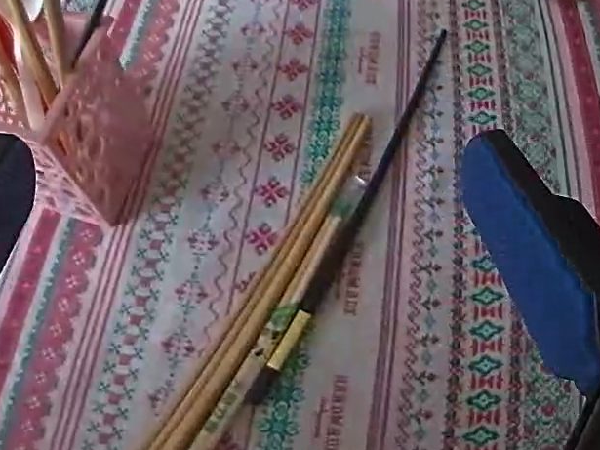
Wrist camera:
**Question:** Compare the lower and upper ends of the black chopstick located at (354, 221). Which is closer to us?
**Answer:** Lower.

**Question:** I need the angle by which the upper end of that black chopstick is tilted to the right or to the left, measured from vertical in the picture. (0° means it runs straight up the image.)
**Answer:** 28° right.

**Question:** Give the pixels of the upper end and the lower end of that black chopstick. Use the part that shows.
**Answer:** (445, 30) and (248, 403)

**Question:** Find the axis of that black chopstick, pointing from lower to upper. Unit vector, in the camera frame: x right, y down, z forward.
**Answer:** x=0.46, y=-0.82, z=0.33

